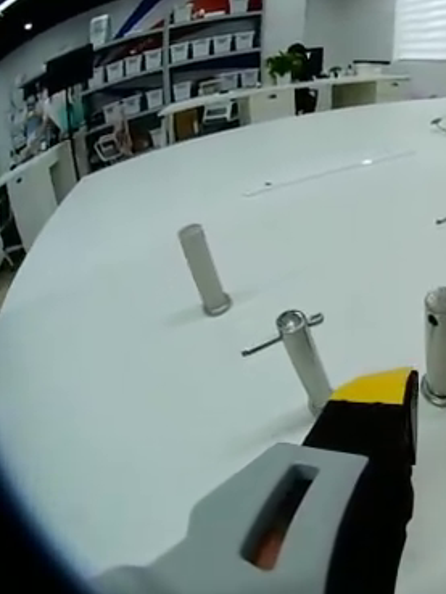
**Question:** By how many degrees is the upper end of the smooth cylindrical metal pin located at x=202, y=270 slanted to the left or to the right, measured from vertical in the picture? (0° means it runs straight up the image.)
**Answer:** left by 21°

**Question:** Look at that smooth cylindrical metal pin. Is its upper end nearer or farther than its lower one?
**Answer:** nearer

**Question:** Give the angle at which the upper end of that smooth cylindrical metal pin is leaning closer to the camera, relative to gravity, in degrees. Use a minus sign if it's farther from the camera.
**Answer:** -1

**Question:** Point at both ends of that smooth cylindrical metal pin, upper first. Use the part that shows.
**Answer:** x=187, y=225 and x=221, y=314

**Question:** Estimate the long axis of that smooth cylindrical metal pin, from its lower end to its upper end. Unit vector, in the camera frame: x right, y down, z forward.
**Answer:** x=-0.33, y=-0.78, z=-0.52

